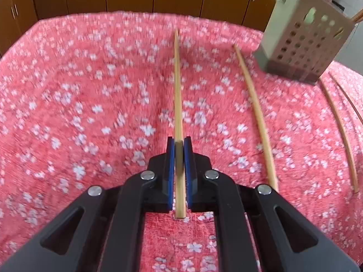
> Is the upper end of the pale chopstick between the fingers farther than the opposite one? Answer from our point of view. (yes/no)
Yes
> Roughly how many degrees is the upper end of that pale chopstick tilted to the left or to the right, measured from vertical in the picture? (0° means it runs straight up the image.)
Left by 2°
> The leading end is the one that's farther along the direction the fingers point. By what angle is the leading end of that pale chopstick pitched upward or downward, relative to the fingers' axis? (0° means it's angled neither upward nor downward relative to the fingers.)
Up by 30°
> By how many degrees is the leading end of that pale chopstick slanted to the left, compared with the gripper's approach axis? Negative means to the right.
1
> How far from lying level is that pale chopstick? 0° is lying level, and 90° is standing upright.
5°
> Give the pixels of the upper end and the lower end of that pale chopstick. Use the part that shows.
(x=176, y=29) and (x=181, y=218)
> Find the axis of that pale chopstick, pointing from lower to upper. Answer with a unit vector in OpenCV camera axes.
x=-0.03, y=-0.85, z=0.53
